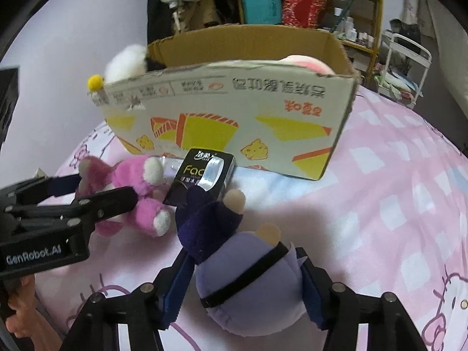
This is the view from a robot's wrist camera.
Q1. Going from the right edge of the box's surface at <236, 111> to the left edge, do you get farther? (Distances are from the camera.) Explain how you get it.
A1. Normal (right, down, forward): (-0.26, 0.83, -0.49)
Result: Yes.

